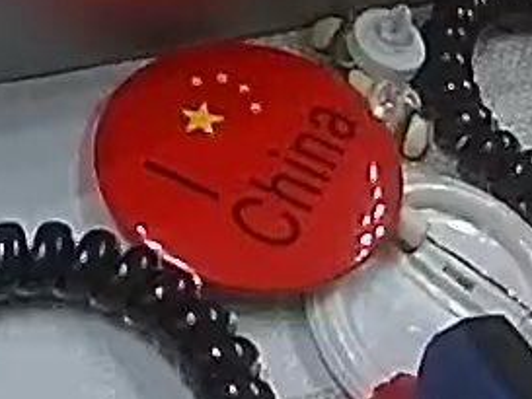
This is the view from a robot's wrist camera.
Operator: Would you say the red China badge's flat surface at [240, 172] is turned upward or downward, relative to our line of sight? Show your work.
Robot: Normal (right, down, forward): x=0.19, y=-0.57, z=-0.80
Result: up
